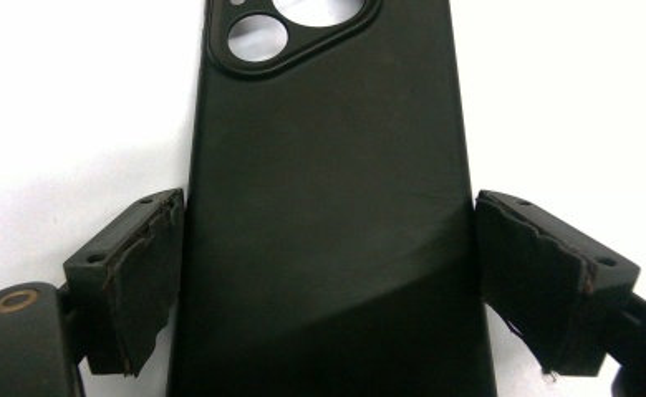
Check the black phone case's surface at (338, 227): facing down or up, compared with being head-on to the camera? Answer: up
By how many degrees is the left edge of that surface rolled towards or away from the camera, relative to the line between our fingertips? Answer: away by 2°
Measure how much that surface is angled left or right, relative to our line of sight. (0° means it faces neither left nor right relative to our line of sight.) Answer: right by 5°
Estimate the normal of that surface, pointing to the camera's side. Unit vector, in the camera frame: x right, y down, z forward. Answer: (0.05, -0.22, -0.97)
